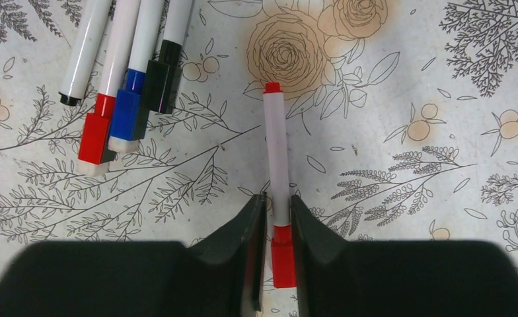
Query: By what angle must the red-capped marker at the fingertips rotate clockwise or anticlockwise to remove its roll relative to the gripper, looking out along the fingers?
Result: Turn it clockwise by 5 degrees
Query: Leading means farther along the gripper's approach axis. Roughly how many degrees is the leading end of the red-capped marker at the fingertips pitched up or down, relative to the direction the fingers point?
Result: Up by 46 degrees
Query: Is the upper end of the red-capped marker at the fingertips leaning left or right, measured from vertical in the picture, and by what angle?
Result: Left by 3 degrees
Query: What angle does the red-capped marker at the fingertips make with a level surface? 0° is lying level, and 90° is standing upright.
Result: 4 degrees
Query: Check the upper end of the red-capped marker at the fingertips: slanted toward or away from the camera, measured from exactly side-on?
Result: Toward
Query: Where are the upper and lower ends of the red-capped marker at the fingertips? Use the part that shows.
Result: <273, 82> and <285, 287>
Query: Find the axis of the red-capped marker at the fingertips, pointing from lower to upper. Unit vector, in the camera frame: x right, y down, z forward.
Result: [-0.06, -0.99, -0.08]
